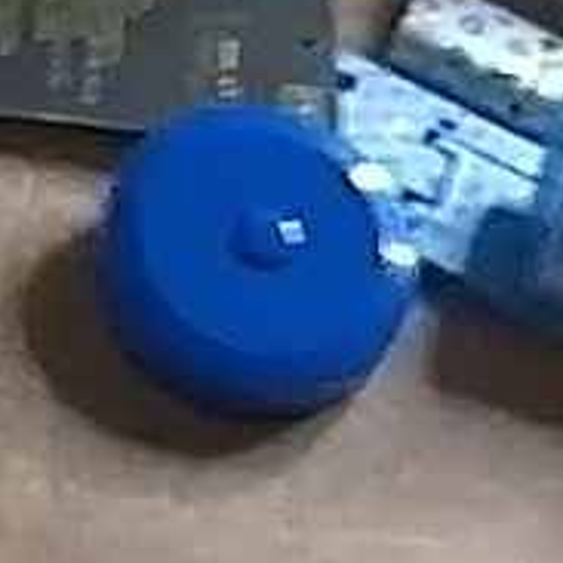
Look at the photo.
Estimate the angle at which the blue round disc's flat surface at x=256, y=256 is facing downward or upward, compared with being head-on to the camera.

30° upward

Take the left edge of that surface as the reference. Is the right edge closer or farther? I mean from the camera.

farther

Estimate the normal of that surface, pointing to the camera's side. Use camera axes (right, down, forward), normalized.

[0.25, -0.47, -0.85]

